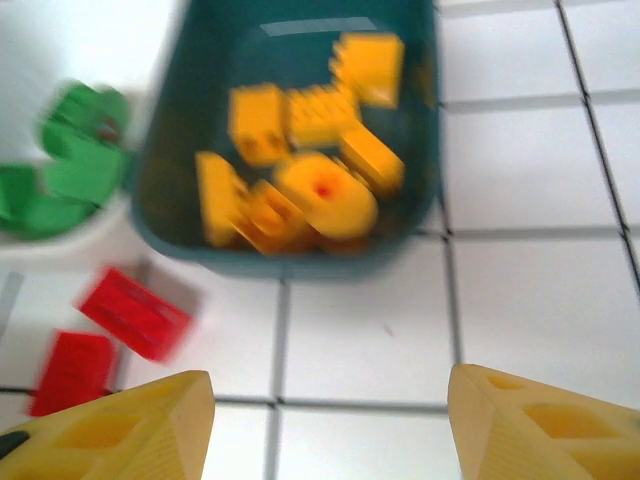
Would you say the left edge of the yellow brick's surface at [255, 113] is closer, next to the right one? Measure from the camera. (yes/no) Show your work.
Normal (right, down, forward): (-0.13, -0.39, -0.91)
Result: No
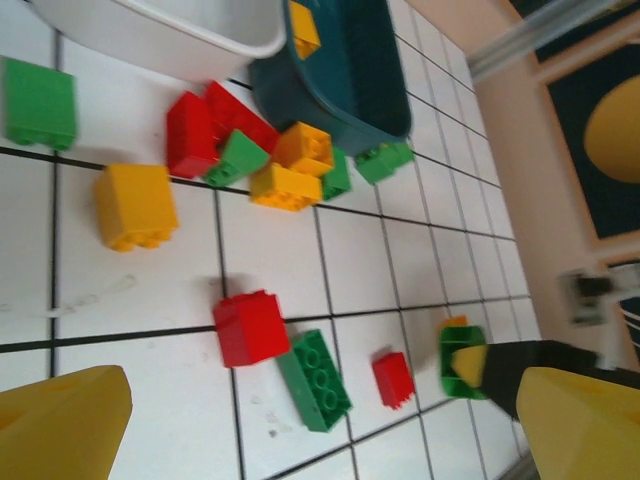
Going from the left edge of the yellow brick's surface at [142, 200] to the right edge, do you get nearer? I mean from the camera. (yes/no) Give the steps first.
Normal (right, down, forward): (0.67, -0.26, -0.70)
Result: No
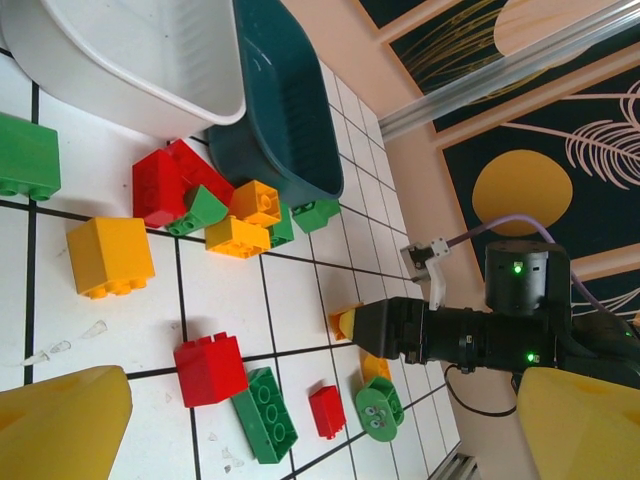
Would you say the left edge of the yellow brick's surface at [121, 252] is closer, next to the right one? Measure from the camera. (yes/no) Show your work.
Normal (right, down, forward): (0.82, -0.30, -0.49)
Result: Yes
